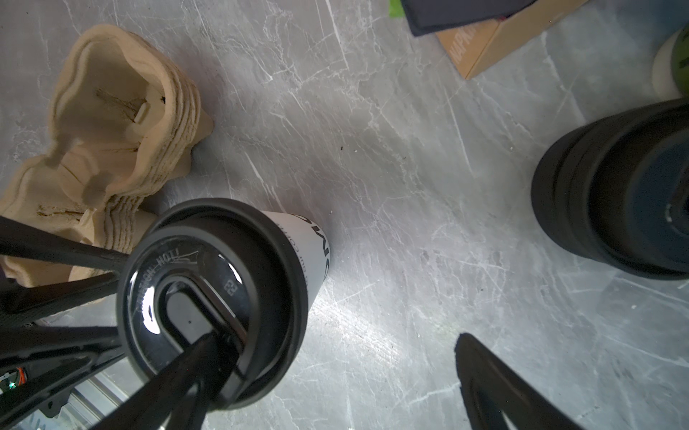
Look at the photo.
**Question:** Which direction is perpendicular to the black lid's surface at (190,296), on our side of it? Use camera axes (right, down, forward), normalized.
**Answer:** [-0.19, 0.03, -0.98]

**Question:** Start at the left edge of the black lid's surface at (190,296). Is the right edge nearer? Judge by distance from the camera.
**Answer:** yes

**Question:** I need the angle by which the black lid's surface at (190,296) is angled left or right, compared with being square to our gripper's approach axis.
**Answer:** left by 15 degrees

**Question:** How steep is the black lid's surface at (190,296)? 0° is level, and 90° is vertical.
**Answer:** 1 degree

